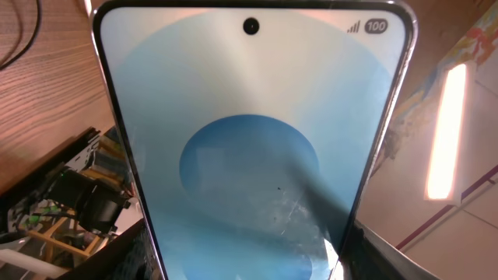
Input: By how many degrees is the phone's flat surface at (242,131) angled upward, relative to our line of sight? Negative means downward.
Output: -28
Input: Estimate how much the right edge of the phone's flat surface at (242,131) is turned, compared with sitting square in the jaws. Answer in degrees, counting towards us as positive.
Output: 1
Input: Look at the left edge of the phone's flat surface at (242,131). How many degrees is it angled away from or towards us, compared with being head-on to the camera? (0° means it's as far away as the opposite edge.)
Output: 3° away from us
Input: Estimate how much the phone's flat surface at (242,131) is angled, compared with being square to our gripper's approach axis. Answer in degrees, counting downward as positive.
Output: 3
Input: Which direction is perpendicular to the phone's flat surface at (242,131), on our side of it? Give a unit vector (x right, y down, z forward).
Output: [-0.02, 0.49, -0.87]
